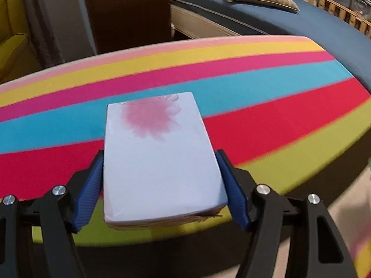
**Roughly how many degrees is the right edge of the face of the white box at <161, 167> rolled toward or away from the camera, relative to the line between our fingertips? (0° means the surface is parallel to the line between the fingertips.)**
Toward by 5°.

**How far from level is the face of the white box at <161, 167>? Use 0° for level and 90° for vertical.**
2°.

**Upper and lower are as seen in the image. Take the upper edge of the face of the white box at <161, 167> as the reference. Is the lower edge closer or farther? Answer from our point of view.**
Closer.

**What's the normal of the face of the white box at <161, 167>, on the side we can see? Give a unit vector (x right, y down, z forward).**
[0.02, -0.54, -0.84]

